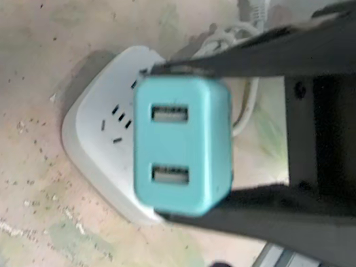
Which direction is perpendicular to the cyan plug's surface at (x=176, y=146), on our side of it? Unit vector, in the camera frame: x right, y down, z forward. [-0.25, 0.06, -0.97]
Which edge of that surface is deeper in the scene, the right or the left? Left.
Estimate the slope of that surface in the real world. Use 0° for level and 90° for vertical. 52 deg.
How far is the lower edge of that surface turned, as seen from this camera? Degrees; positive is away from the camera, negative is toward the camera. 5
